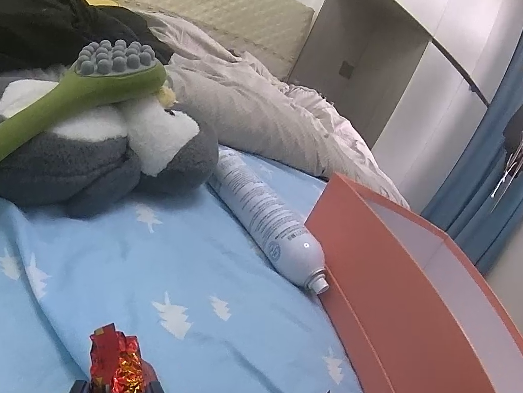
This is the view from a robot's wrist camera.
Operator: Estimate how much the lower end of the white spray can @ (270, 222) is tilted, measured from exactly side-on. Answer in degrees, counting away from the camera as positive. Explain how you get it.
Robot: Ends: lower (322, 292); upper (213, 155)
Axis, upper to lower (right, down, forward): (0.54, 0.63, -0.56)
Result: -32
